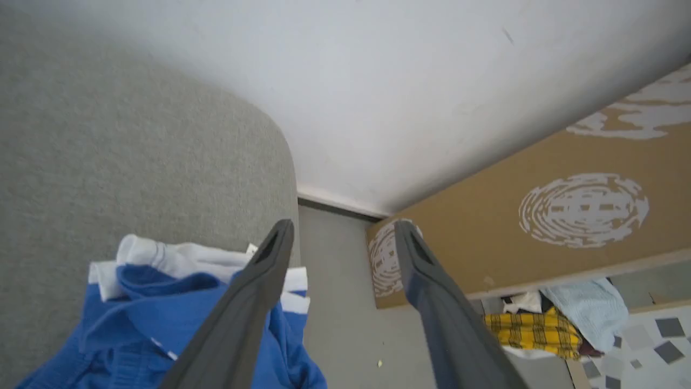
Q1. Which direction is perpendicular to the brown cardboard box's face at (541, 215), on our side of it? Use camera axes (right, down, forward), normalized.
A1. [-0.76, -0.22, -0.61]

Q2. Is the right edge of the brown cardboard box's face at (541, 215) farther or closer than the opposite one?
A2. Closer

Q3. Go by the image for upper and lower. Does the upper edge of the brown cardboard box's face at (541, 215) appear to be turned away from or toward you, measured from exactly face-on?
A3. Away

